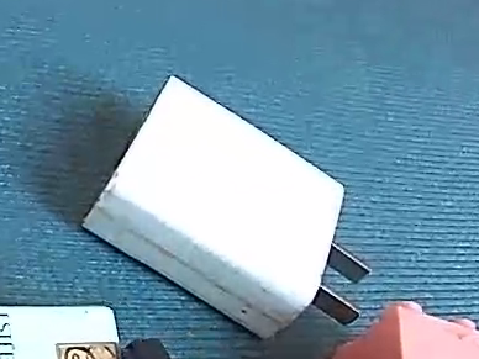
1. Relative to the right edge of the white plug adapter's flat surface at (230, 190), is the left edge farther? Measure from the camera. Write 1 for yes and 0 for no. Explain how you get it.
Normal (right, down, forward): x=0.48, y=-0.54, z=-0.70
Result: 0
